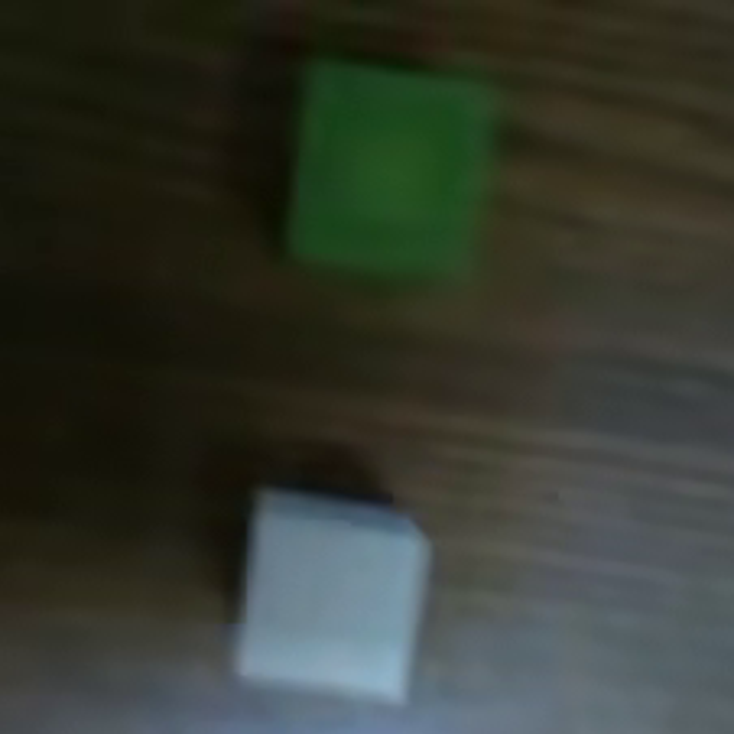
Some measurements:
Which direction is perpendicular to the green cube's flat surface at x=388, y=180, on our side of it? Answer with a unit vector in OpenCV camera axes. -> [0.12, 0.00, -0.99]
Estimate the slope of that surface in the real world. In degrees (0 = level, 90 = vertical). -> 1 degree.
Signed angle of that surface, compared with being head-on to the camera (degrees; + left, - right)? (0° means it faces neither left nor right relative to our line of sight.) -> -8
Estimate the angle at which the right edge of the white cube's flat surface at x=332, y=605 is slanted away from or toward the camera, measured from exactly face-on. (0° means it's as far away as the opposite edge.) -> 4 degrees away.
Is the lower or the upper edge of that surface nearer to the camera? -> Upper.
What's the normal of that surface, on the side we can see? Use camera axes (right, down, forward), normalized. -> [0.09, 0.10, -0.99]
